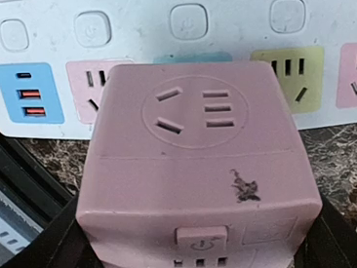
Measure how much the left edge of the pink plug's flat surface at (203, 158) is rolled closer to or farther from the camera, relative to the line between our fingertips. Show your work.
Normal (right, down, forward): x=-0.04, y=-0.68, z=-0.73
Line between the fingertips: x=1.00, y=0.01, z=-0.07
Result: 0°

